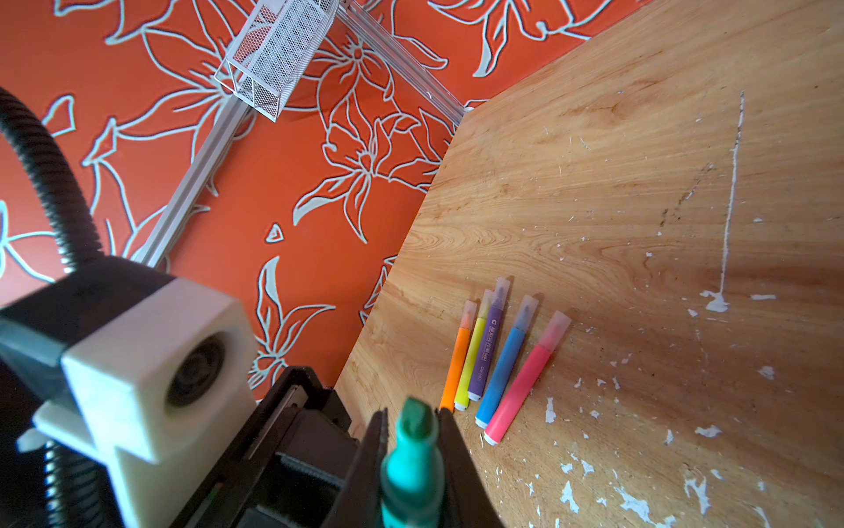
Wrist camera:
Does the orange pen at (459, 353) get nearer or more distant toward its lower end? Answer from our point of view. nearer
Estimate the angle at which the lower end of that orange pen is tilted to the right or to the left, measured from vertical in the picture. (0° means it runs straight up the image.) 14 degrees to the left
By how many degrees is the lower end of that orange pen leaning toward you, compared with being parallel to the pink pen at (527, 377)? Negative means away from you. 23
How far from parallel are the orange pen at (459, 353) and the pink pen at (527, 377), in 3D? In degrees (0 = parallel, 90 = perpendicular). 28 degrees
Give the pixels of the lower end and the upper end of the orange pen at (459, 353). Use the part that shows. (445, 410) and (472, 300)
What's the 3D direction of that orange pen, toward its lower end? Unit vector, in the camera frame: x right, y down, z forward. (-0.32, 0.86, -0.40)
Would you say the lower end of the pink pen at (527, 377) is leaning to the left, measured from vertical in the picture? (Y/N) Y
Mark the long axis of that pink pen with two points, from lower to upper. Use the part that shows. (488, 442) and (565, 314)
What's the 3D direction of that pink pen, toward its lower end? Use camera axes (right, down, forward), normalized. (-0.52, 0.85, 0.04)
